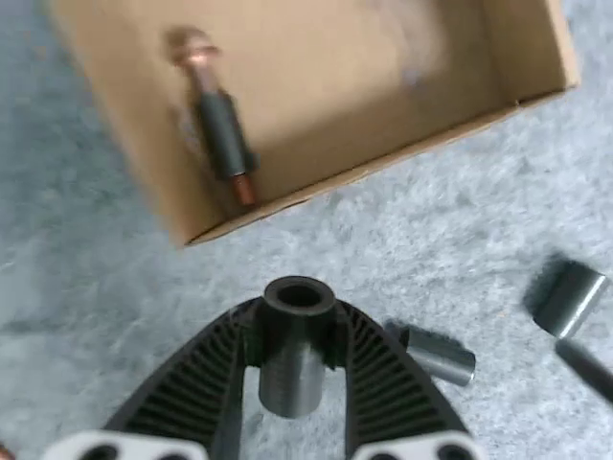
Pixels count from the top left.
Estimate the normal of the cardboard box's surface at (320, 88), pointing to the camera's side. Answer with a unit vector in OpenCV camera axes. [-0.11, 0.22, -0.97]
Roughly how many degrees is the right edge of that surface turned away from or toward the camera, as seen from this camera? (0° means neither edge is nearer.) Toward by 5 degrees
